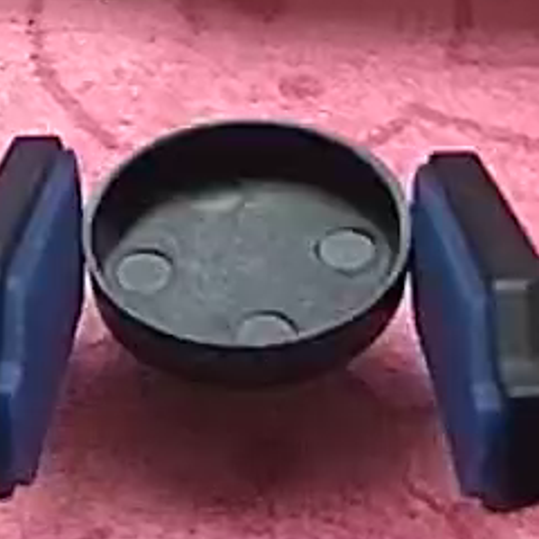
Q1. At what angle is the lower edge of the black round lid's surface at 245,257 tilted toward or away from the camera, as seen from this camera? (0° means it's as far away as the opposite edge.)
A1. 2 deg toward the camera.

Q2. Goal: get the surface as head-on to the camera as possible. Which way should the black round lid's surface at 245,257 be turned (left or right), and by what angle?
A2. Turn it 1 deg right.

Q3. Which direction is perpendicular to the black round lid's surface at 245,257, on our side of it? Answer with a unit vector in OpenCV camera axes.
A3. [0.00, -0.03, -1.00]

